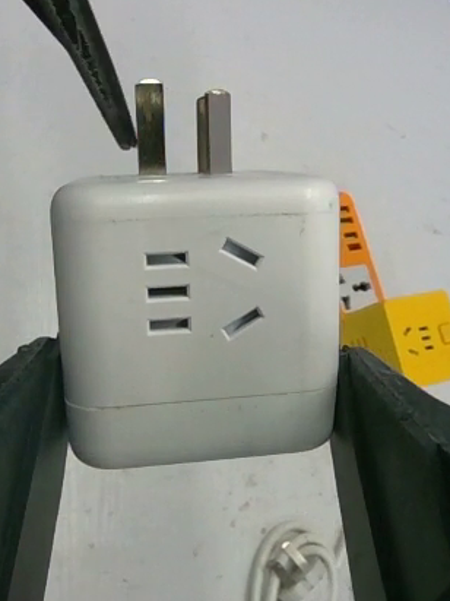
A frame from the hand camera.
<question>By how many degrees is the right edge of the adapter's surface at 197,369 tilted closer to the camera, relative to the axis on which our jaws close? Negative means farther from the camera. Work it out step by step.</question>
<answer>Normal (right, down, forward): x=0.15, y=0.19, z=-0.97
Line between the fingertips: x=1.00, y=0.00, z=0.02
Result: -7</answer>
